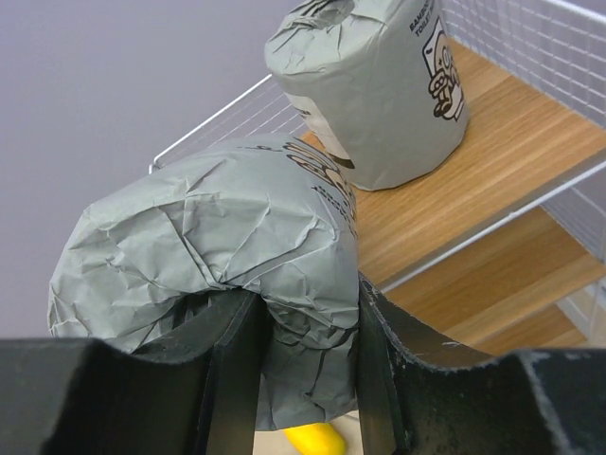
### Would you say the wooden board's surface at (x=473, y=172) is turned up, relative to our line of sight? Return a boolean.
true

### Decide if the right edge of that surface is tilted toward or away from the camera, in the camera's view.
toward the camera

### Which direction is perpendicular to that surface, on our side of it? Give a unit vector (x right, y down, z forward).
[-0.51, -0.50, -0.70]

